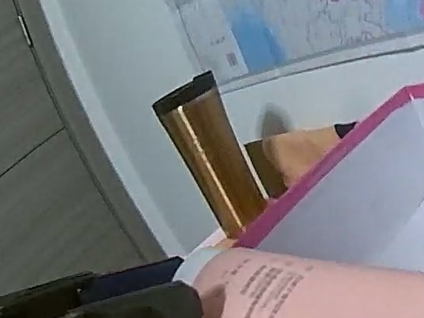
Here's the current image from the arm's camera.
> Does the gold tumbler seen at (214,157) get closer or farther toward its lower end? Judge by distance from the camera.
Farther
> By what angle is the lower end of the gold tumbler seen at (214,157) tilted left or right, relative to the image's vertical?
Right by 25 deg
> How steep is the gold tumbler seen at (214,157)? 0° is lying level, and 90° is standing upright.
85 deg
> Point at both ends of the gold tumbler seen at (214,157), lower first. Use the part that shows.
(249,230) and (182,84)
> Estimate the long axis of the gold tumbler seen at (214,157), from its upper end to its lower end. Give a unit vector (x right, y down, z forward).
(0.43, 0.86, 0.28)
